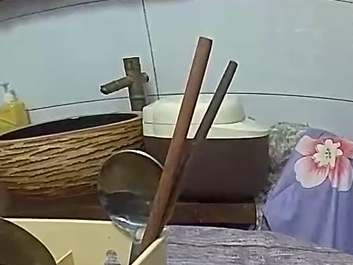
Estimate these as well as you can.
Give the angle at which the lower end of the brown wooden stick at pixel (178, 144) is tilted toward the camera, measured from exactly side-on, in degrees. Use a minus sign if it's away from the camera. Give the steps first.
Ends: lower (146, 251); upper (205, 37)
Axis, upper to lower (right, down, forward): (-0.28, 0.96, -0.02)
Result: 0

